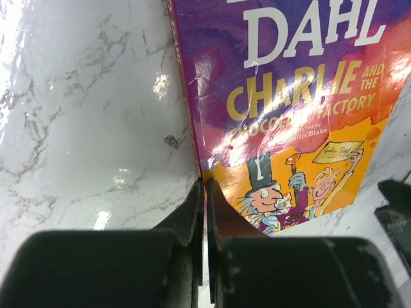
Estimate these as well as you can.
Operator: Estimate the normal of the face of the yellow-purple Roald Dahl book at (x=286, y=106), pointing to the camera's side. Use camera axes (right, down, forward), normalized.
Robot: x=0.28, y=0.56, z=-0.78
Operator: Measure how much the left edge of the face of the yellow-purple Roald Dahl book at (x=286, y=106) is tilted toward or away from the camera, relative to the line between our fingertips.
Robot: 17° toward the camera
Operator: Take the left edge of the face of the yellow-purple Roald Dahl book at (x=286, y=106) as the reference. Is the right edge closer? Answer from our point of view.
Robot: no
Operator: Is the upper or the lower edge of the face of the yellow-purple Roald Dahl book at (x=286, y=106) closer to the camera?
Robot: the upper edge
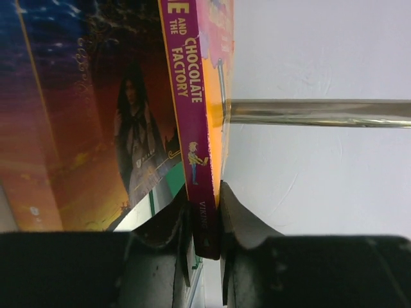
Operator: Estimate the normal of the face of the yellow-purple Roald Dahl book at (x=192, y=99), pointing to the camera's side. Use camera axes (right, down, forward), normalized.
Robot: x=-0.11, y=0.43, z=-0.89
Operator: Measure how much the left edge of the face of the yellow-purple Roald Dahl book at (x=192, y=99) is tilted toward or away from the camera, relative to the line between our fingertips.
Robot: 5° away from the camera
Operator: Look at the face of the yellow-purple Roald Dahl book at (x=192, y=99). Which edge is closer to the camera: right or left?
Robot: the right edge
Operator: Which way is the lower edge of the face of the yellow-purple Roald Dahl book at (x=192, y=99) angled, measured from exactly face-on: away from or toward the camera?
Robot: away from the camera
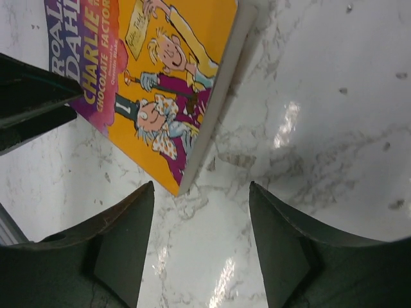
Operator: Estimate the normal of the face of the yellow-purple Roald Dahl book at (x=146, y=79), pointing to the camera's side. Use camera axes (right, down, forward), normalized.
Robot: x=-0.60, y=0.26, z=-0.76
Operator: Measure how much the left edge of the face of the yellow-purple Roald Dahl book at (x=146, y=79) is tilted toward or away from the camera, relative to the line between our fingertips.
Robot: 37° away from the camera
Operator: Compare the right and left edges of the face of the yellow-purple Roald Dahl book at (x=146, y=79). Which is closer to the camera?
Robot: the right edge
